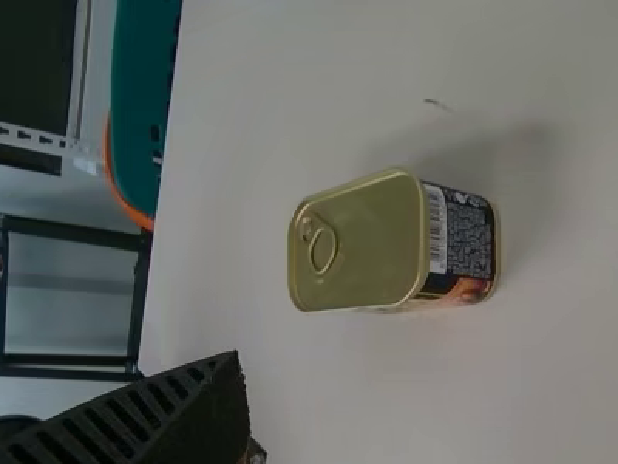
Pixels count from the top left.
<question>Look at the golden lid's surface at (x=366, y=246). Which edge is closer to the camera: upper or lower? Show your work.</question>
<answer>Normal (right, down, forward): (-0.86, -0.14, -0.50)
Result: Lower</answer>
